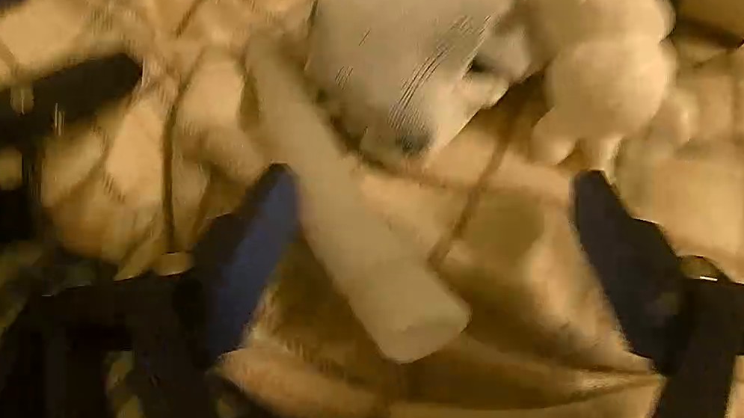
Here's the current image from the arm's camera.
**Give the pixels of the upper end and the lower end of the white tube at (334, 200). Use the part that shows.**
(255, 35) and (427, 355)

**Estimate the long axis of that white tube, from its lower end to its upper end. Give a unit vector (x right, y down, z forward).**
[-0.44, -0.75, 0.49]

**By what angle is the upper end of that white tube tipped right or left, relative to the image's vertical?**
28 degrees left

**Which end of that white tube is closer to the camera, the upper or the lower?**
lower

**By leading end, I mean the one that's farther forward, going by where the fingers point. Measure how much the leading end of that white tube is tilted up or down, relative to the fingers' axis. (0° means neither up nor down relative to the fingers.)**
25 degrees up

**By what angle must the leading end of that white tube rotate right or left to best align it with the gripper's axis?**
turn it 34 degrees right

